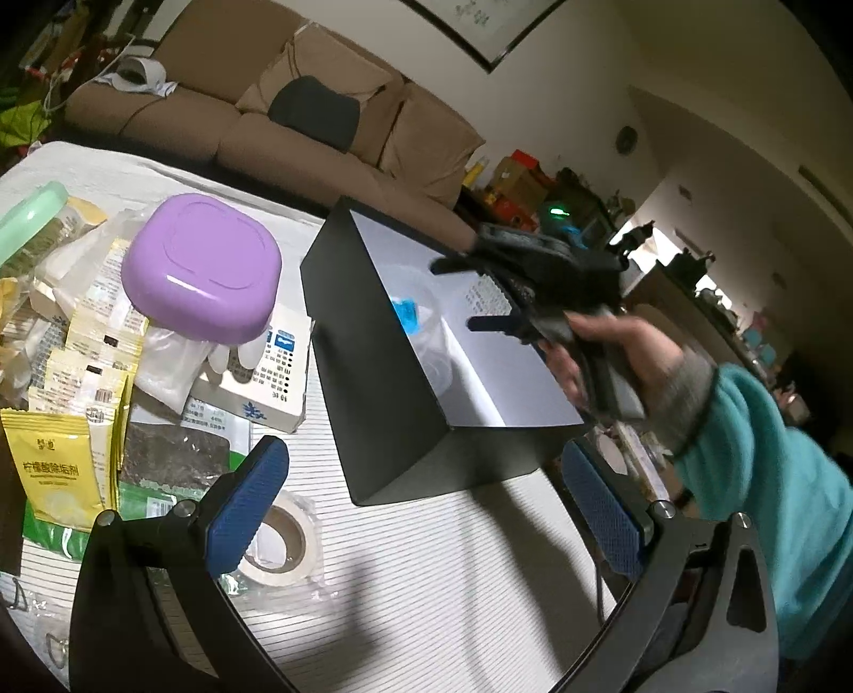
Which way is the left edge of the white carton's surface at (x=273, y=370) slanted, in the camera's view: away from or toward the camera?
Toward the camera
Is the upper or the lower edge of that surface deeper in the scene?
The upper edge
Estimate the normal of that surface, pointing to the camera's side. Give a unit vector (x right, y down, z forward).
x=0.63, y=-0.65, z=-0.43
